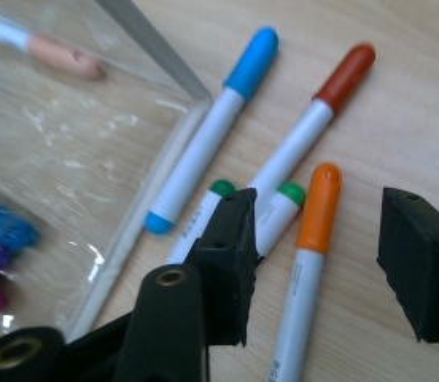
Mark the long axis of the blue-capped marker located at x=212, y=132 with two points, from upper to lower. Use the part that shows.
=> x=274, y=30 and x=152, y=232
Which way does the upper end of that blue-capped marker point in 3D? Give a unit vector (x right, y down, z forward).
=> x=0.49, y=-0.87, z=0.07
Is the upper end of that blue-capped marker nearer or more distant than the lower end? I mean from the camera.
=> more distant
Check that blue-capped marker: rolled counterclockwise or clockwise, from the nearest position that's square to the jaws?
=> clockwise
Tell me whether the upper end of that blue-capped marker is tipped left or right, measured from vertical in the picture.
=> right
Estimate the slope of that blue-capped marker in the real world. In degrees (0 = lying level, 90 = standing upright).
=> 1°
